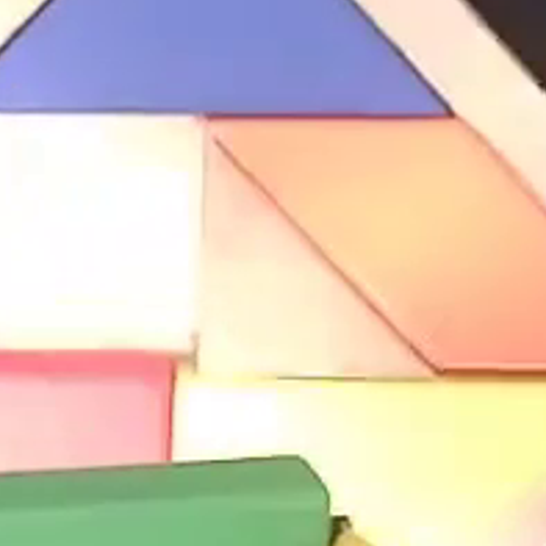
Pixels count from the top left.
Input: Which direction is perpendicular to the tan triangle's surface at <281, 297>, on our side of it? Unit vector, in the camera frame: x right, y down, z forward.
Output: (0.12, 0.25, -0.96)
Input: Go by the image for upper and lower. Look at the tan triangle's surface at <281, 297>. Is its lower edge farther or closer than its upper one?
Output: Farther.
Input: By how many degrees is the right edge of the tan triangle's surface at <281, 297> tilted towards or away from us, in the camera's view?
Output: Away from us by 8°.
